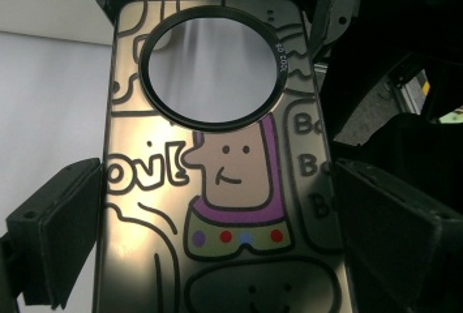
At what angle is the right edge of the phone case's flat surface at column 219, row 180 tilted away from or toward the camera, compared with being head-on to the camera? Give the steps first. Normal (right, down, forward): x=0.16, y=-0.36, z=-0.92
Result: Away from the camera by 7°.
